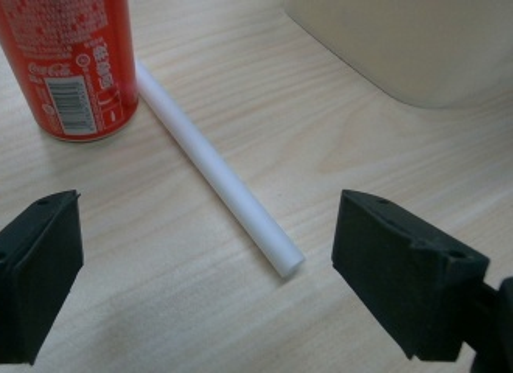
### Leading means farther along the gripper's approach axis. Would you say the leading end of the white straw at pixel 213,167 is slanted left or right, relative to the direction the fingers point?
left

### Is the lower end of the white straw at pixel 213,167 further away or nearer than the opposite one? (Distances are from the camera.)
nearer

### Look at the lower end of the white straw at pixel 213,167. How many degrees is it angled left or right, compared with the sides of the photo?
right by 39 deg

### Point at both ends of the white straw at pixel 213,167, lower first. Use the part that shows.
296,270 and 130,64

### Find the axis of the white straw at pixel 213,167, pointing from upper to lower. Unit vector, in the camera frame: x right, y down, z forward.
[0.60, 0.71, -0.36]

